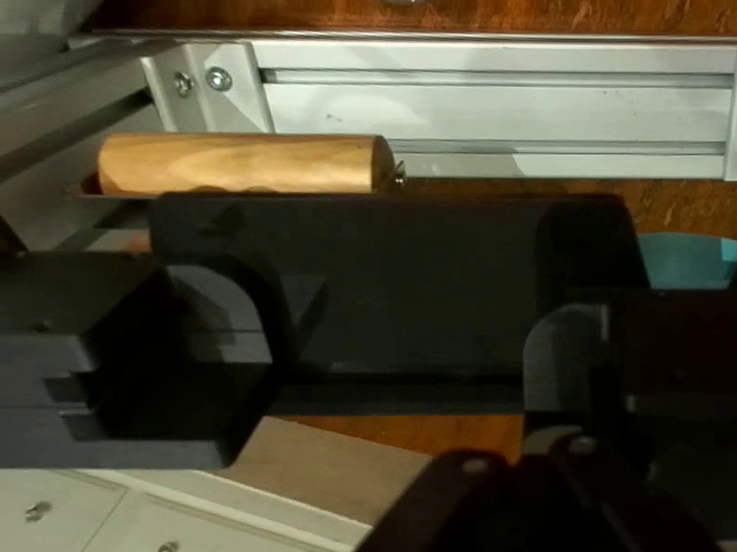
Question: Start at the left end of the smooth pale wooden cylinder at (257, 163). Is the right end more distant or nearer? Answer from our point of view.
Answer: nearer

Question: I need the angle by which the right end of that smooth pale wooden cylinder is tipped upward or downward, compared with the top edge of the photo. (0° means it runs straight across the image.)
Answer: 1° down

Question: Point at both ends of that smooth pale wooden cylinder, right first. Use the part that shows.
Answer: (395, 165) and (95, 161)

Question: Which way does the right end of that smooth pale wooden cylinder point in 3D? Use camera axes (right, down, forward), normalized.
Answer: [0.96, -0.01, -0.28]

